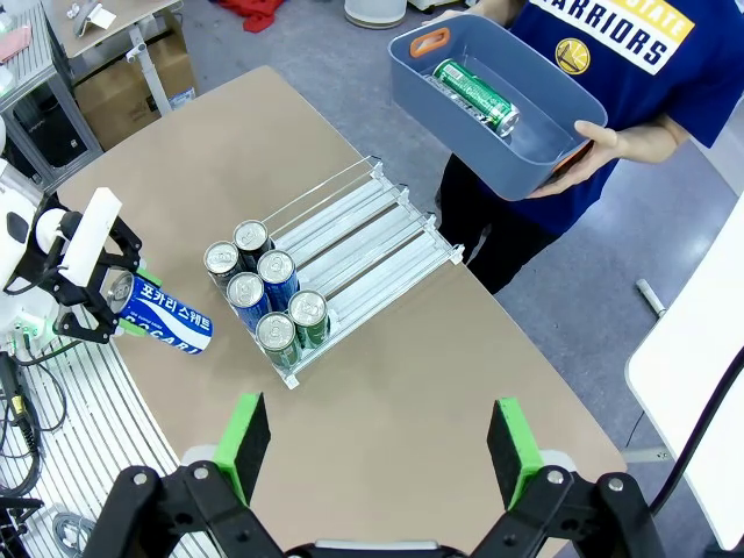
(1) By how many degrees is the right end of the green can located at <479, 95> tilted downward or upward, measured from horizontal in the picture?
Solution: downward by 39°
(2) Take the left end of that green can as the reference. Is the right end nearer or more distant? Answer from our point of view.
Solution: nearer
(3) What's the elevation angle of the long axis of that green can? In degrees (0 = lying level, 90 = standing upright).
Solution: 1°
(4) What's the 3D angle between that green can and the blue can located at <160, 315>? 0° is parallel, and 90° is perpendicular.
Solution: 69°
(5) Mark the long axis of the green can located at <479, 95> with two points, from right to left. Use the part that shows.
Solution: <516, 127> and <440, 64>
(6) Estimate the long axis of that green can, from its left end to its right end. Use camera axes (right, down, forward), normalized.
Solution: [0.61, 0.74, -0.29]
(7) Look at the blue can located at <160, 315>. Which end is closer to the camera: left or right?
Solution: the left end
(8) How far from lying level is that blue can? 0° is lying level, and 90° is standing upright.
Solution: 62°
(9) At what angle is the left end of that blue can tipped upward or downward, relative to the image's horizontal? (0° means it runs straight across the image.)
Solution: upward by 30°
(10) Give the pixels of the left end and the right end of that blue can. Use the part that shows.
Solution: <112, 286> and <208, 342>
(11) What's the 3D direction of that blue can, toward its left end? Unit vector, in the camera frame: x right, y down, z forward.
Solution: [-0.38, -0.47, -0.79]
